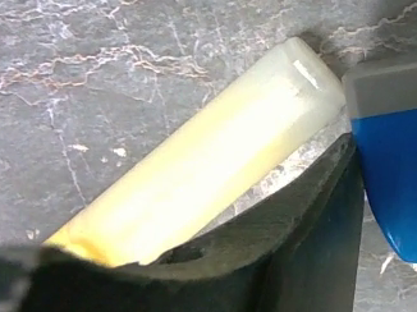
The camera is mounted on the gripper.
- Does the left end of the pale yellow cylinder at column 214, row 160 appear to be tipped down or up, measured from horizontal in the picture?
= down
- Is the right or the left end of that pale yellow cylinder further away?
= left
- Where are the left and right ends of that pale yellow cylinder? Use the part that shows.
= column 72, row 269 and column 331, row 70
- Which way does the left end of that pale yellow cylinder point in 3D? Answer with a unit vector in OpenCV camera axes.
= x=-0.69, y=0.57, z=0.44
